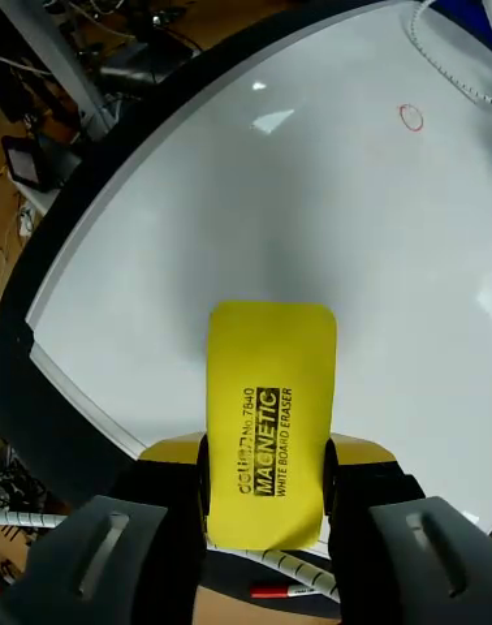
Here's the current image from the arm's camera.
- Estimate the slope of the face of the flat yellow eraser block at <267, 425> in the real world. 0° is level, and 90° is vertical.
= 7°
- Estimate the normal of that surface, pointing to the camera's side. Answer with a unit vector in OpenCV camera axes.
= [-0.07, -0.14, -0.99]
